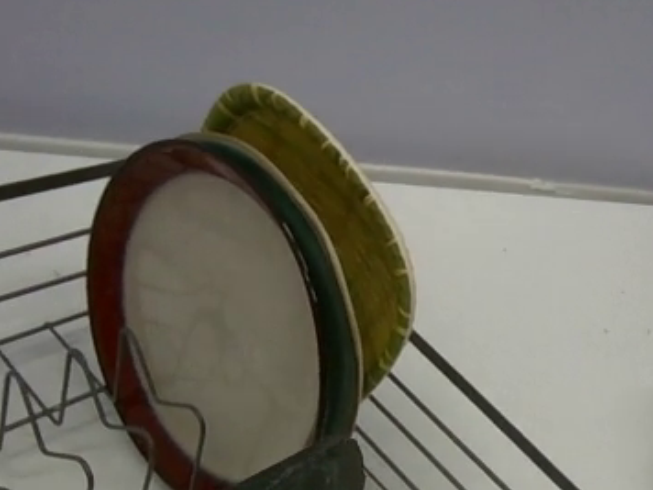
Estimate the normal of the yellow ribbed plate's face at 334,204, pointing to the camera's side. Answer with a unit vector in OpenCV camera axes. (-0.75, 0.21, -0.63)
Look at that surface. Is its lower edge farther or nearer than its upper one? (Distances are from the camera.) Farther.
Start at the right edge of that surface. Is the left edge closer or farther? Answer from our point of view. Farther.
